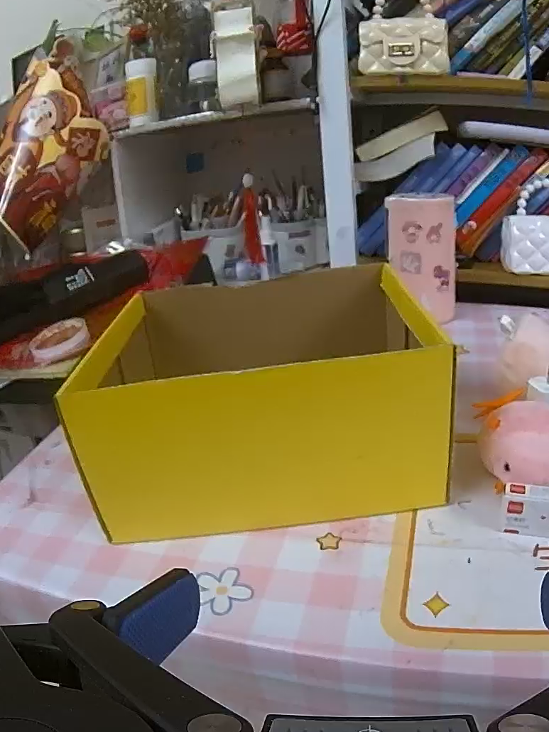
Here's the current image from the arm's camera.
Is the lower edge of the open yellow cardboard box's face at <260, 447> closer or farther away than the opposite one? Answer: farther away
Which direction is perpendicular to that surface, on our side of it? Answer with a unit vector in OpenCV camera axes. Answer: (0.01, 0.41, -0.91)
